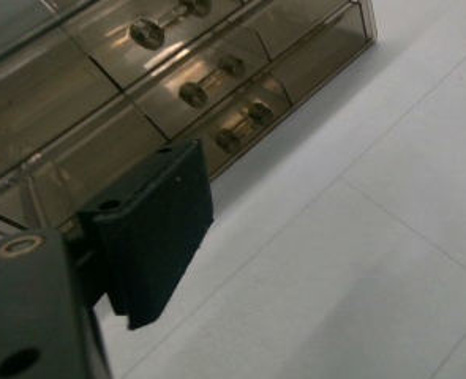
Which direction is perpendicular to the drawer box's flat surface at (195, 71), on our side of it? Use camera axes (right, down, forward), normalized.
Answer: x=0.48, y=0.49, z=-0.73
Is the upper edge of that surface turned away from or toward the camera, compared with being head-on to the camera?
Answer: toward the camera
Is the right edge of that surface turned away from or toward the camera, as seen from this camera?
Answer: away from the camera
